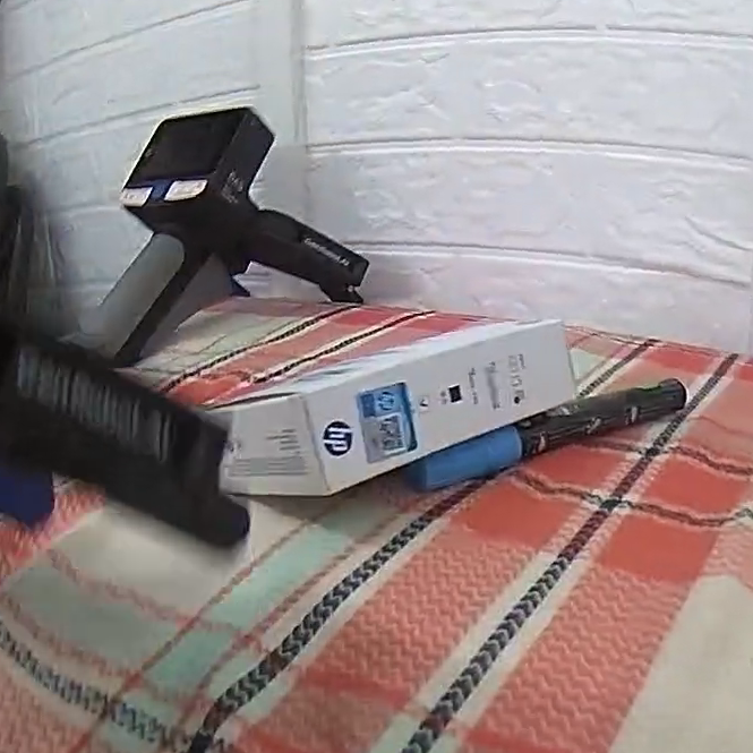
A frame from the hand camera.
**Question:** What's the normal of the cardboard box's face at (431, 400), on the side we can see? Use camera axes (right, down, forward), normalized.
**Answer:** x=0.62, y=-0.08, z=-0.78

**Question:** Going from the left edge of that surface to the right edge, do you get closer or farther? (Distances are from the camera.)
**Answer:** farther

